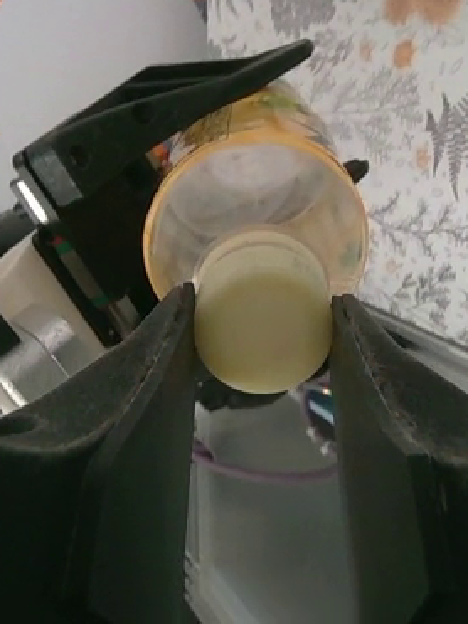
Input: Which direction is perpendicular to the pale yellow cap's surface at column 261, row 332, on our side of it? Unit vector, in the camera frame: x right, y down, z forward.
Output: x=-0.05, y=0.39, z=-0.92
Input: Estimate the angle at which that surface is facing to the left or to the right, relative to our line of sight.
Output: 1 deg to the left
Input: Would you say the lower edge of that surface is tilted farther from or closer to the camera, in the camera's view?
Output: farther from the camera
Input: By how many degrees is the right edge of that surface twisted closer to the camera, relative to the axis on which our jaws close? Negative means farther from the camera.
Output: -1
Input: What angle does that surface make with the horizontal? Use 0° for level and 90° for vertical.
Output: 58 deg
